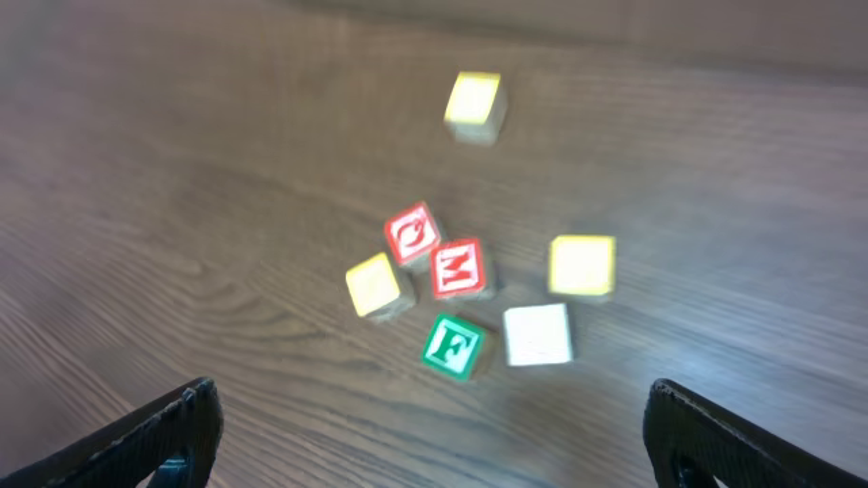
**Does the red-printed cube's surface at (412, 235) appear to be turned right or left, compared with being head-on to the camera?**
left

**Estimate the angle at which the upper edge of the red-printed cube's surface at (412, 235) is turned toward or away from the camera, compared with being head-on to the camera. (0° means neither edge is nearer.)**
16° away from the camera

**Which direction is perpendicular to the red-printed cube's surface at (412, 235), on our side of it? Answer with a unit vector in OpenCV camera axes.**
x=-0.32, y=-0.24, z=-0.92

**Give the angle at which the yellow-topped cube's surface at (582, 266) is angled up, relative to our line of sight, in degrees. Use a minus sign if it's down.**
11

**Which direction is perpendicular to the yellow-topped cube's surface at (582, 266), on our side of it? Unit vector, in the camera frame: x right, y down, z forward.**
x=-0.35, y=-0.24, z=-0.90

